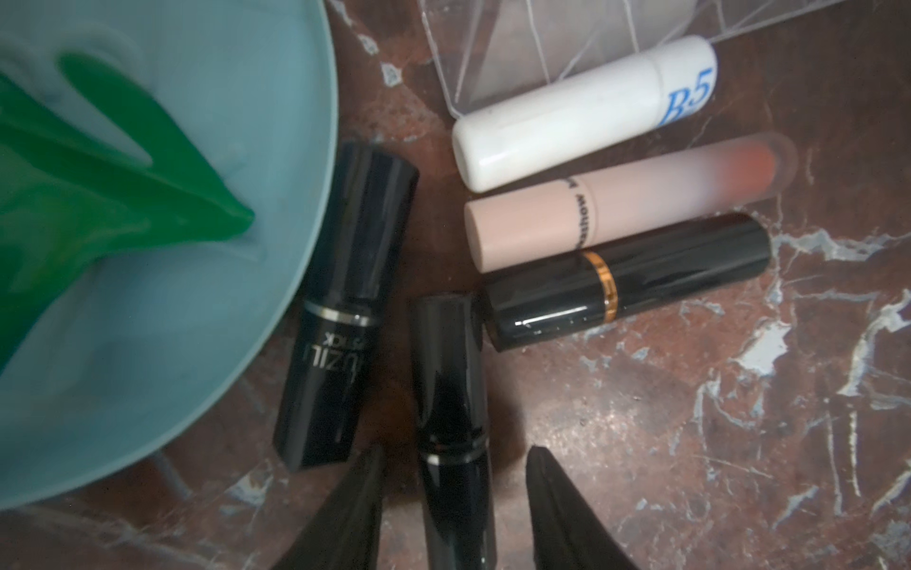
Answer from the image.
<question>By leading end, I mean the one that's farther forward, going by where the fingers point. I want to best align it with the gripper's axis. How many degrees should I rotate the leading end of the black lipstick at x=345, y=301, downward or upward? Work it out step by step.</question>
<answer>Ends: upper x=383, y=150; lower x=303, y=470
Axis, lower to upper (right, down, forward): (0.25, -0.97, 0.01)
Fingers: (-0.01, -0.46, 0.89)
Result: Turn it downward by 62 deg</answer>
